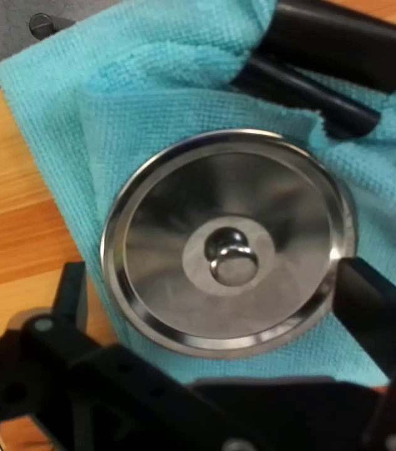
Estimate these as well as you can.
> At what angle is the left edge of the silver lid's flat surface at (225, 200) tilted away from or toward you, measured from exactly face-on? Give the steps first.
Normal (right, down, forward): [0.05, 0.31, -0.95]
Result: 7 deg toward
